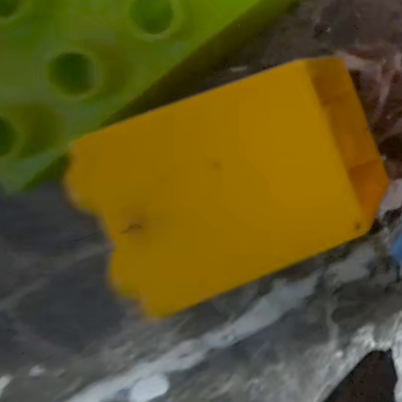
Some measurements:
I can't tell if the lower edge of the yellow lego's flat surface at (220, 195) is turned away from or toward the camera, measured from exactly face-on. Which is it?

Away.

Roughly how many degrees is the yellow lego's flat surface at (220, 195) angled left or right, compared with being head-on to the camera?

23 degrees left.

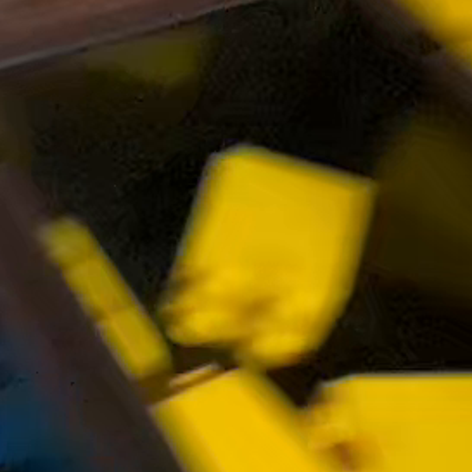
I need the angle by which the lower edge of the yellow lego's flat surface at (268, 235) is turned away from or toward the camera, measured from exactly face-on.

31 degrees toward.

